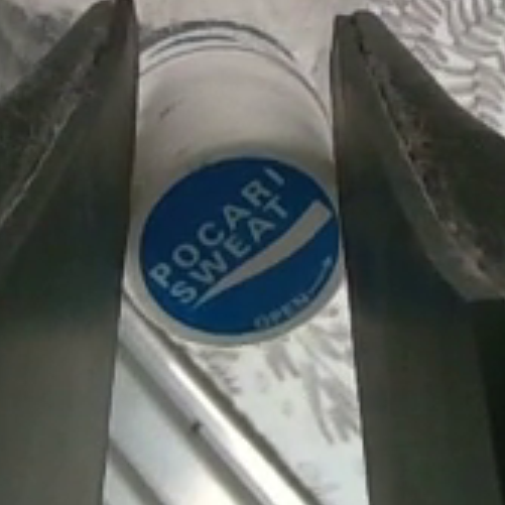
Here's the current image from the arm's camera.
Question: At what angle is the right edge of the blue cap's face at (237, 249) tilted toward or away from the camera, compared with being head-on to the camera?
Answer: away by 8 degrees

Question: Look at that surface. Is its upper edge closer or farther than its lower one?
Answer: closer

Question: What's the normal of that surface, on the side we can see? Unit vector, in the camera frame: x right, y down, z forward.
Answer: x=0.13, y=0.53, z=-0.84

